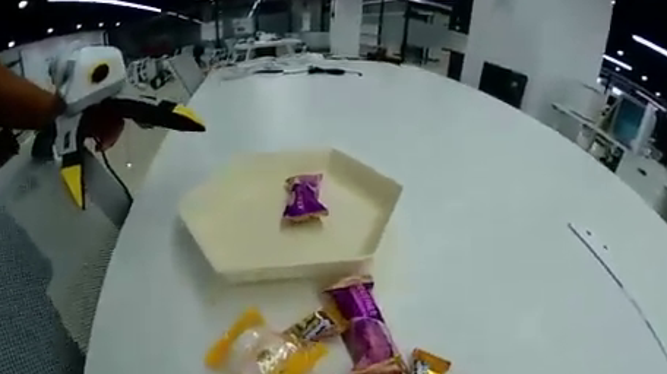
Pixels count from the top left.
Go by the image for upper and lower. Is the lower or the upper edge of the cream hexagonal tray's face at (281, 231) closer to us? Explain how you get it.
Normal (right, down, forward): [0.02, -0.86, -0.51]
Result: lower
